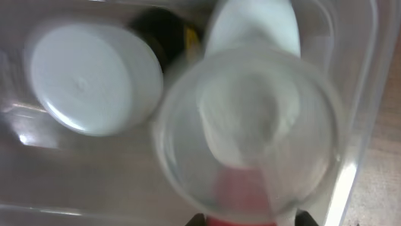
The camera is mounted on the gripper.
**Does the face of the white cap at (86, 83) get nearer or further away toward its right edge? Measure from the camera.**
Nearer.

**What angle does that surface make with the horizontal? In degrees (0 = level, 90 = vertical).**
5 degrees.

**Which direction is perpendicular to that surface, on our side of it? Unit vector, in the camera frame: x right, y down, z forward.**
[-0.17, 0.18, -0.97]

